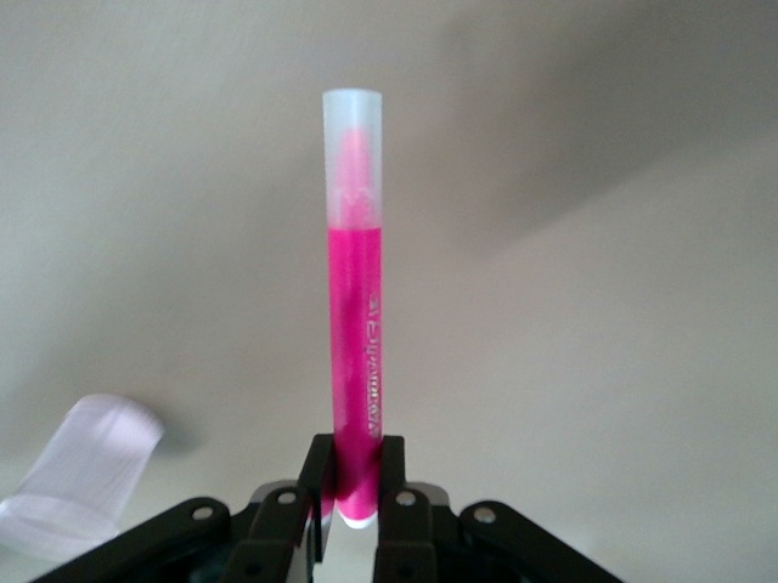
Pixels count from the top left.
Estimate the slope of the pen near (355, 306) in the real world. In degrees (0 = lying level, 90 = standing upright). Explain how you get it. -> Ends: upper (353, 89); lower (358, 527)
Axis, lower to upper (right, down, forward): (0.00, -0.97, -0.24)
Up: (-0.09, 0.64, -0.76)
Result: 26 degrees
